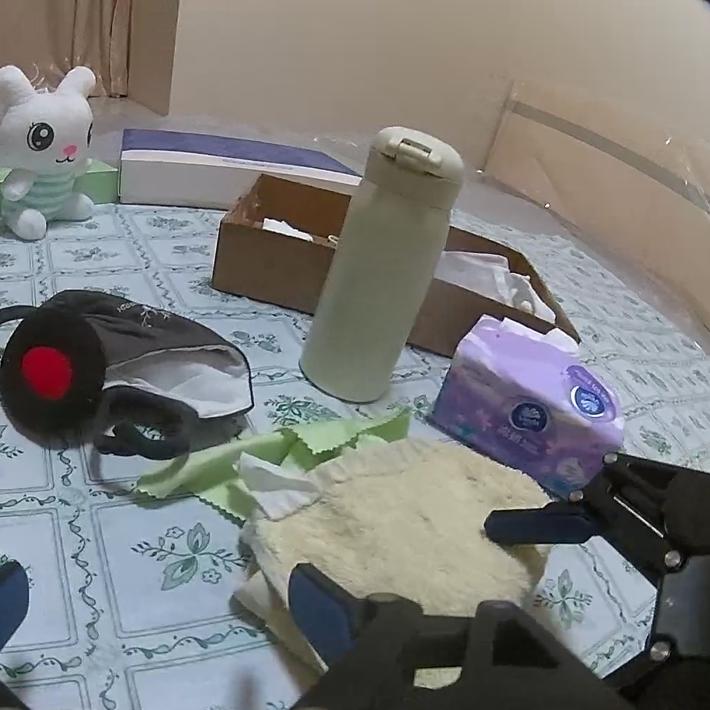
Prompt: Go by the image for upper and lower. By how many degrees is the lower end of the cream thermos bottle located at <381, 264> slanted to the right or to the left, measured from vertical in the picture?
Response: 16° left.

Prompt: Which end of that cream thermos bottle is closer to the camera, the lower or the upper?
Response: Upper.

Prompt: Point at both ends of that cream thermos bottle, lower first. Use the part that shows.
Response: <339, 398> and <414, 130>

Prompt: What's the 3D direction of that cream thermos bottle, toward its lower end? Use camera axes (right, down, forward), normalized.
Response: (-0.29, 0.86, 0.42)

